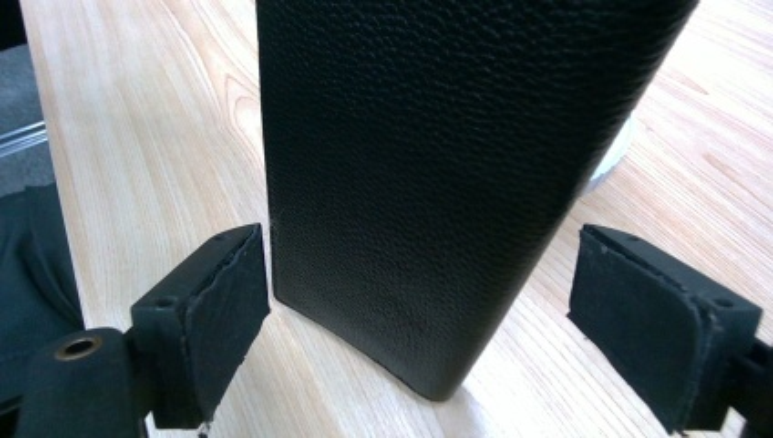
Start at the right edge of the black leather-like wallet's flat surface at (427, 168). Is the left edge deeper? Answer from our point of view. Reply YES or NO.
YES
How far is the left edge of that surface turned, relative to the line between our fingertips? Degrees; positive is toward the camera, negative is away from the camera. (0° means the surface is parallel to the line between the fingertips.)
-31
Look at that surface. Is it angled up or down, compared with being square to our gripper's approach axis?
down
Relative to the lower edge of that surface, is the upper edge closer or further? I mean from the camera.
closer
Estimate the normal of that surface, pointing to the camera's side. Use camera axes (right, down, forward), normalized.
x=-0.51, y=0.50, z=-0.70
